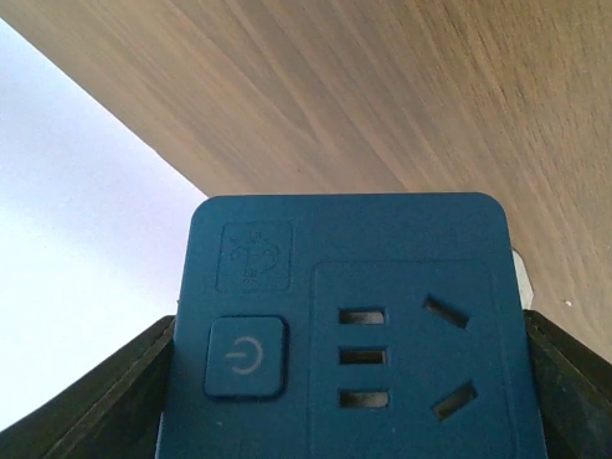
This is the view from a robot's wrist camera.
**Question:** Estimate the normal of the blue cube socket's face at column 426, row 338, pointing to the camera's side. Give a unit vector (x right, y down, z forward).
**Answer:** x=-0.08, y=-0.37, z=-0.93

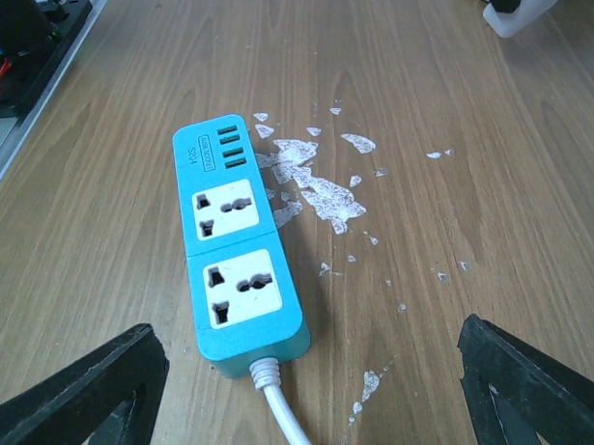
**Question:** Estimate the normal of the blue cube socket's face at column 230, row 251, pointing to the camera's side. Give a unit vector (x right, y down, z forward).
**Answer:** x=-0.12, y=-0.56, z=-0.82

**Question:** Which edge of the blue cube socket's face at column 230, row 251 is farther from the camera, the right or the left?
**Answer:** the left edge

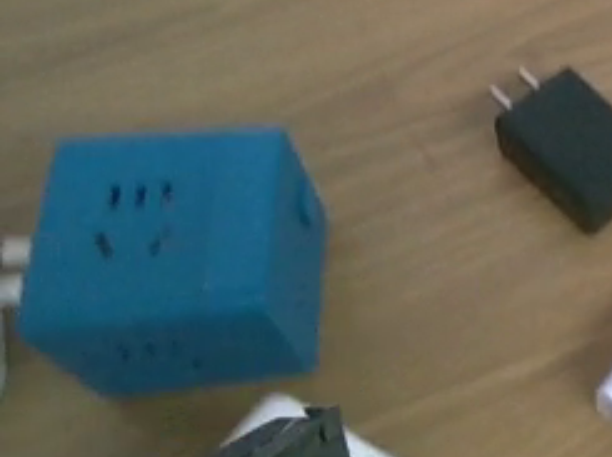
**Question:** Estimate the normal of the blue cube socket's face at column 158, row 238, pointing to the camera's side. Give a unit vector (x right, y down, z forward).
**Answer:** x=-0.23, y=-0.42, z=-0.88

